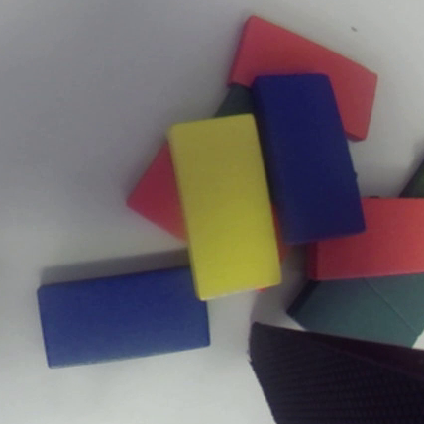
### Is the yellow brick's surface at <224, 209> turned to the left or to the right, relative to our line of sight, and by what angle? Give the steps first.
Normal (right, down, forward): [0.18, 0.00, -0.98]
Result: 12 degrees right

